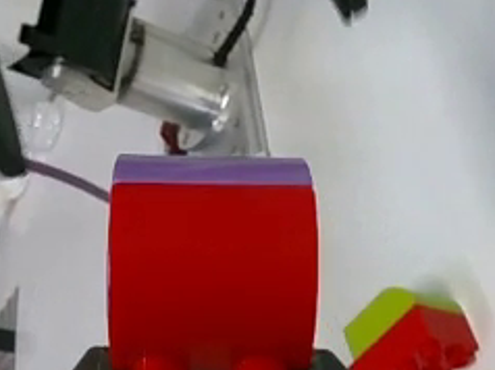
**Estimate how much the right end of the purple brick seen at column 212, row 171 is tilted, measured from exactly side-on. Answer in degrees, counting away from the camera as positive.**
0

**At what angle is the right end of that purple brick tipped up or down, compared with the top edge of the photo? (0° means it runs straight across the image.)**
Down by 1°

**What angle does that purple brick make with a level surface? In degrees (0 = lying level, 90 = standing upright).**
59°

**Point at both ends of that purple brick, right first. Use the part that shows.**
column 311, row 173 and column 113, row 168

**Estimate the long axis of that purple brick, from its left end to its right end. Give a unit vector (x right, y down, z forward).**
x=1.00, y=0.03, z=0.05

